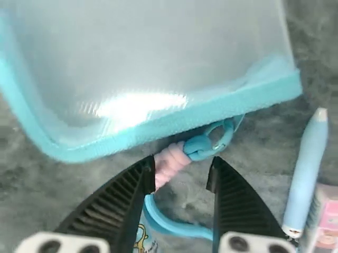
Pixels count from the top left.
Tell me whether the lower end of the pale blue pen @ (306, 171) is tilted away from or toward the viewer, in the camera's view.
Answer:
Away from the viewer
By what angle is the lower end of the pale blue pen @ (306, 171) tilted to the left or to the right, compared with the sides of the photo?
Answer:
13 deg to the left
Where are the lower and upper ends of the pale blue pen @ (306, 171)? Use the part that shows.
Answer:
(290, 237) and (321, 107)
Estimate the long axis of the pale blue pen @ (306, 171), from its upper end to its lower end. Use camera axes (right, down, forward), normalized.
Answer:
(-0.05, 0.96, 0.28)
